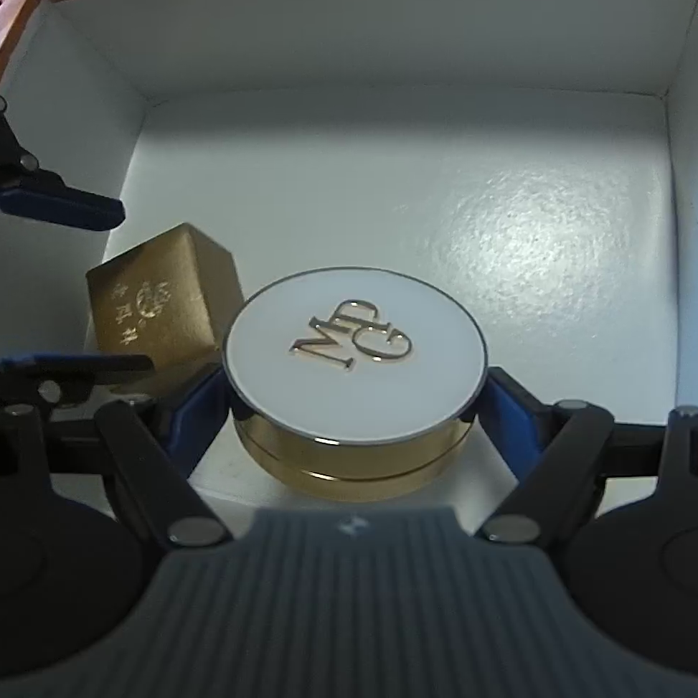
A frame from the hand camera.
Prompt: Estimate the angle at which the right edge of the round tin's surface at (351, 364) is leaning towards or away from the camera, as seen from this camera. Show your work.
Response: Normal (right, down, forward): [-0.02, -0.64, -0.77]
Result: 1 degree towards the camera

